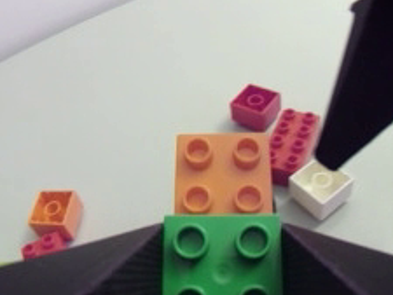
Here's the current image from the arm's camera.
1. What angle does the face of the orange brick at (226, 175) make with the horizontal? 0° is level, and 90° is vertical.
16 degrees.
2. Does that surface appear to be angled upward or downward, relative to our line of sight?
Up.
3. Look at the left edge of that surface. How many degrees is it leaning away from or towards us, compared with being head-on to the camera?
Away by 2 degrees.
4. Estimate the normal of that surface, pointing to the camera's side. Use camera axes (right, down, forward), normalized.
(-0.10, -0.49, -0.87)
